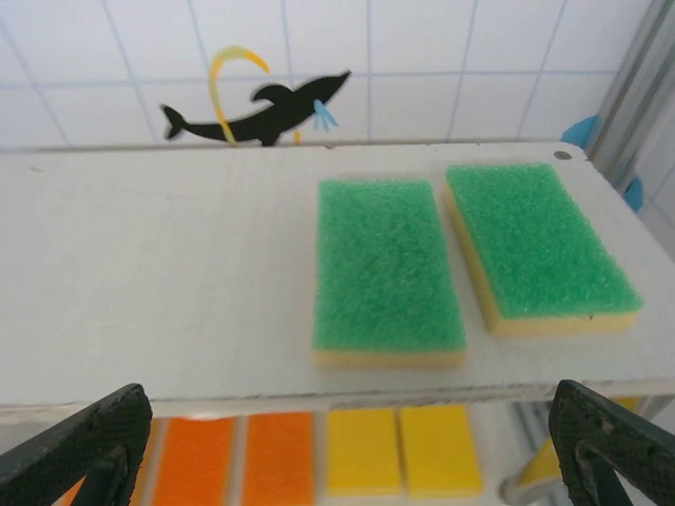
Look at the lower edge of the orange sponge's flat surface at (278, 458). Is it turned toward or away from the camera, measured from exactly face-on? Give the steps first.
Normal (right, down, forward): (-0.01, -0.69, -0.73)
Result: toward the camera

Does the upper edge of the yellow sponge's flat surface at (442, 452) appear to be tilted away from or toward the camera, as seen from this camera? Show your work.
Normal (right, down, forward): (0.02, -0.64, -0.77)
Result: away from the camera

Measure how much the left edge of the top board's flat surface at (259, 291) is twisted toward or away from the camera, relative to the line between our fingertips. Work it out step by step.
Normal (right, down, forward): (-0.01, -0.69, -0.72)
Line between the fingertips: (1.00, -0.01, -0.03)
Result: 1 deg toward the camera

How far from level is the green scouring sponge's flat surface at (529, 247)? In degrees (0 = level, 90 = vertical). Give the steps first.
Normal (right, down, forward): (-0.02, -0.68, -0.74)
Up: (-0.01, -0.69, -0.72)
Result: 1 deg

